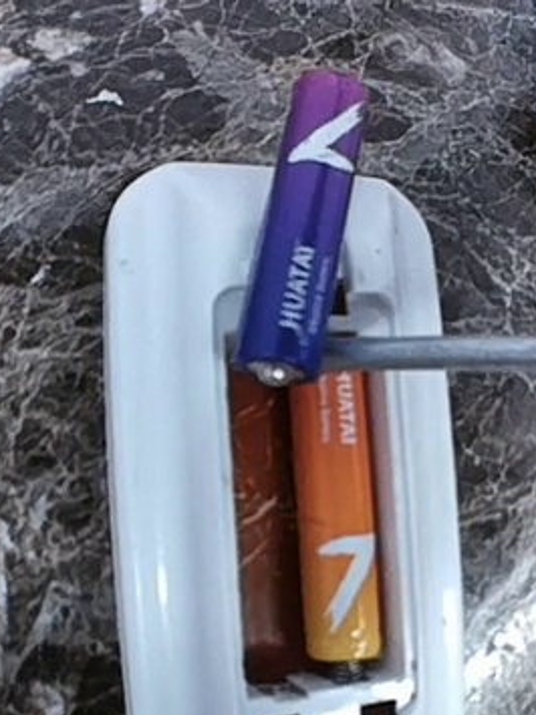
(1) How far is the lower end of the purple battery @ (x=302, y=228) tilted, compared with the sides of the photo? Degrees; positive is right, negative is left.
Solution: -11
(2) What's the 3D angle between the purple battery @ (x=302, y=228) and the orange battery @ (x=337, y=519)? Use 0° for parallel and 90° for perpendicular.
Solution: 14 degrees
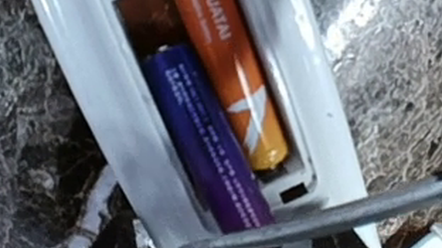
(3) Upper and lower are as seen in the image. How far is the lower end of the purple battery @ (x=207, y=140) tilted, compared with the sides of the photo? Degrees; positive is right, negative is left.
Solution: 24
